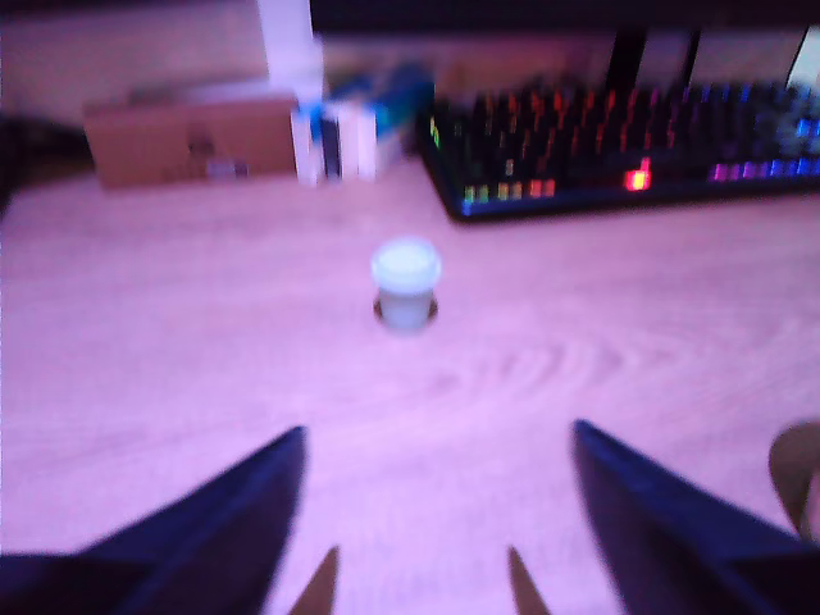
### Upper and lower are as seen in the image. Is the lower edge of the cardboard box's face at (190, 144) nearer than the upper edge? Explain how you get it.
Normal (right, down, forward): x=0.25, y=0.63, z=-0.74
Result: No.

